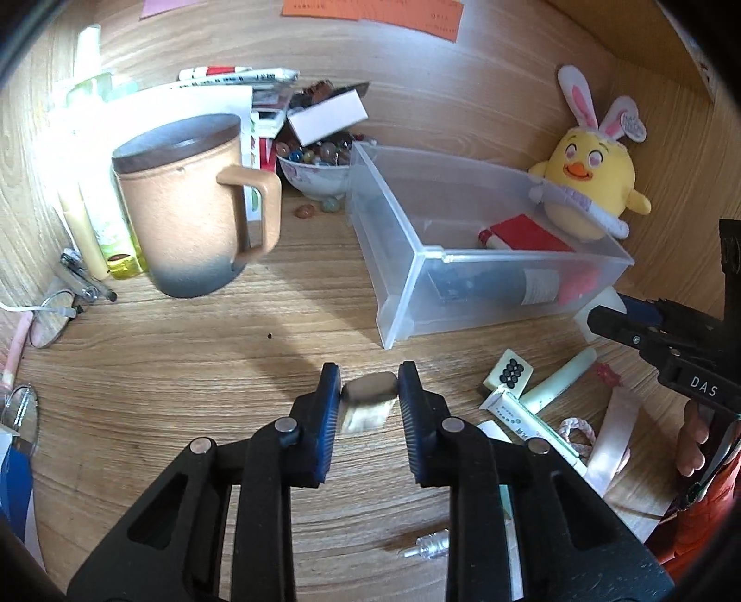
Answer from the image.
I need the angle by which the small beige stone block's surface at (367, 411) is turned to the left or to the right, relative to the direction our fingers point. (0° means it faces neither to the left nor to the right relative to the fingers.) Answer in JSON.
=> {"direction": "right", "degrees": 10}
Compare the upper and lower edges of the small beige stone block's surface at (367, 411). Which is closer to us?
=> upper
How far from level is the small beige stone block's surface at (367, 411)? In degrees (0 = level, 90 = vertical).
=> 77 deg
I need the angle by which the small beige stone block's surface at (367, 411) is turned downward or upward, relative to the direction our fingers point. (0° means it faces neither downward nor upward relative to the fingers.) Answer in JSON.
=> {"direction": "down", "degrees": 20}
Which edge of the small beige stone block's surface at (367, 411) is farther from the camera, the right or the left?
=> right
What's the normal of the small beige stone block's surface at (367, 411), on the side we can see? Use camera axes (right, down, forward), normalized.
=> (0.18, 0.57, -0.80)
